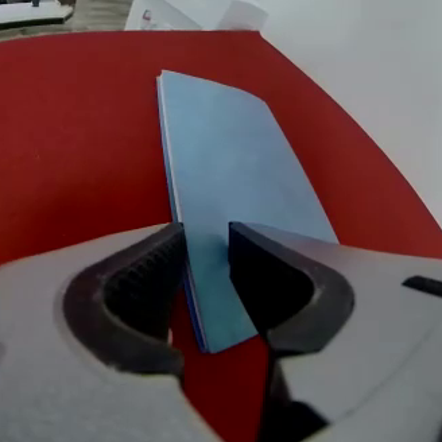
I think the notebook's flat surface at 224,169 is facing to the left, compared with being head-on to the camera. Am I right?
No.
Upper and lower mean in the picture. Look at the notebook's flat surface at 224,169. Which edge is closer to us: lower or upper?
Lower.
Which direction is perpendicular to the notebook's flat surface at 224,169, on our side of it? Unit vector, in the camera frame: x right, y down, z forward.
x=0.49, y=-0.33, z=-0.81
